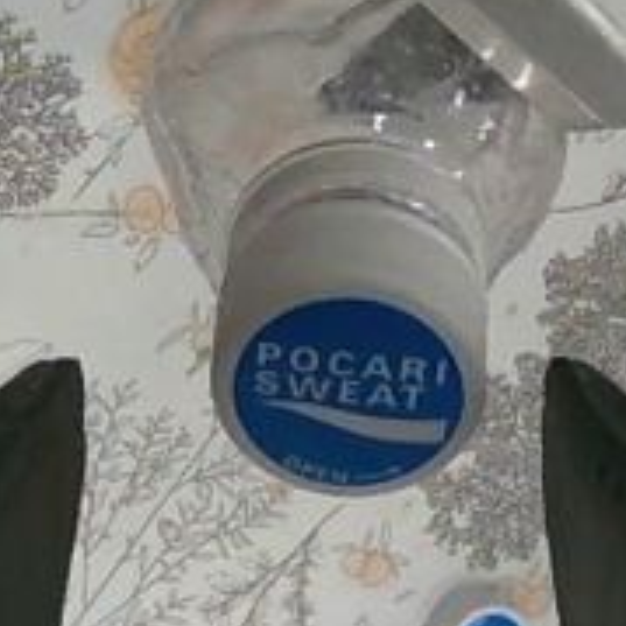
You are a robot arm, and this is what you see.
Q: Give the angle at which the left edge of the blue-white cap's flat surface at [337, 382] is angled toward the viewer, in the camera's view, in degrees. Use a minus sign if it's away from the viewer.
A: -1
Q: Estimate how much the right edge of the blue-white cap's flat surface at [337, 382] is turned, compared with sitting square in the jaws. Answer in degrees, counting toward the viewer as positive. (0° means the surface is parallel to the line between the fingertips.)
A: 1
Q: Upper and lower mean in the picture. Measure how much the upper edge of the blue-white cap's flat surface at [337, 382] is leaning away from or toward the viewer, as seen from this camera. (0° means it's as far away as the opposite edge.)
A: 35 deg toward
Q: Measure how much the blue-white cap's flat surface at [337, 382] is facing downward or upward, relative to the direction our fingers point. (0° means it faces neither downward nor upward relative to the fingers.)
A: 22 deg up
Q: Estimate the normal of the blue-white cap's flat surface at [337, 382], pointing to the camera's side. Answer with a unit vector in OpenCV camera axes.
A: [-0.03, 0.53, -0.85]
